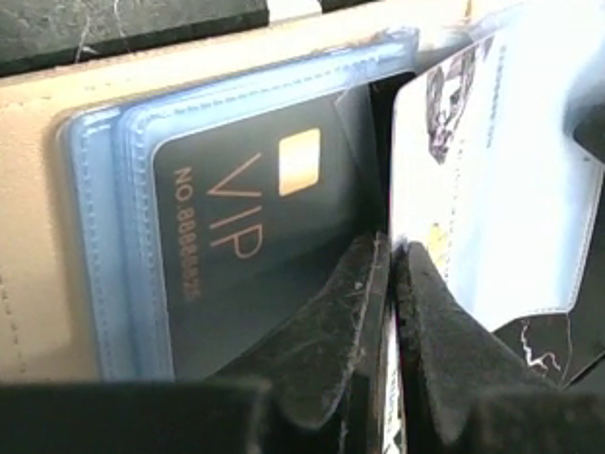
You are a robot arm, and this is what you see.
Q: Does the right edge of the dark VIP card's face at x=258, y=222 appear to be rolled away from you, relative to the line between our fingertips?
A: yes
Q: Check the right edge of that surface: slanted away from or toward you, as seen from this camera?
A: away
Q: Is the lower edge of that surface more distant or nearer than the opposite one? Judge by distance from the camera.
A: more distant
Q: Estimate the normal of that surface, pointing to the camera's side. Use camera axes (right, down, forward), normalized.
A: (0.63, 0.37, -0.69)
